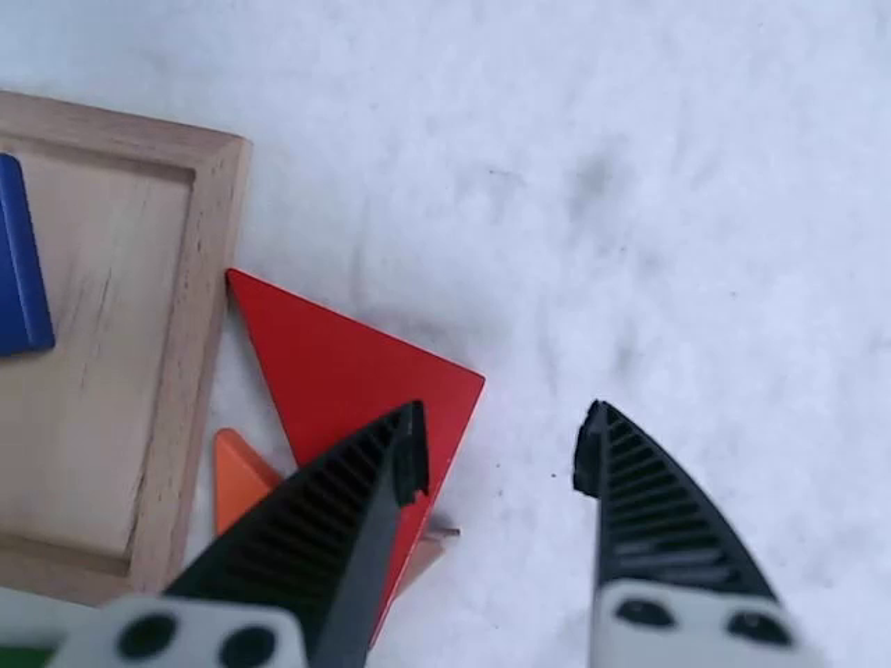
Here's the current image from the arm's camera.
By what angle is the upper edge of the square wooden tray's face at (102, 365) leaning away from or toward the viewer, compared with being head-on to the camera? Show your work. Normal (right, down, forward): x=-0.02, y=0.04, z=-1.00
Result: toward the viewer by 6 deg
